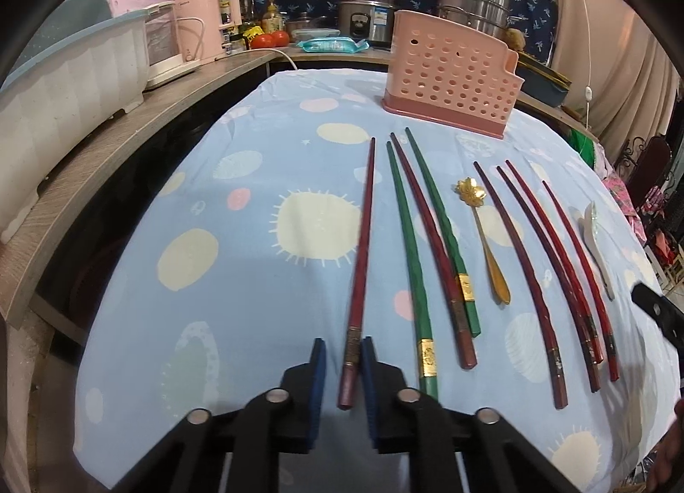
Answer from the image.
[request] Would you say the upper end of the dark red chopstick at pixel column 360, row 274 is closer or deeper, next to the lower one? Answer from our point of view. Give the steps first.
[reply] Ends: upper column 373, row 137; lower column 345, row 410
Axis, lower to upper (right, down, forward): (0.12, -0.77, 0.63)
Result: Deeper.
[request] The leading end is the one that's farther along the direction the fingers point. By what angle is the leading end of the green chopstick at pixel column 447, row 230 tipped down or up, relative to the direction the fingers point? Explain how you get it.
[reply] Ends: upper column 405, row 128; lower column 476, row 336
Axis, lower to upper (right, down, forward): (0.00, -0.77, 0.64)
Fingers: (-0.01, -0.15, 0.99)
Result: Up by 42°.
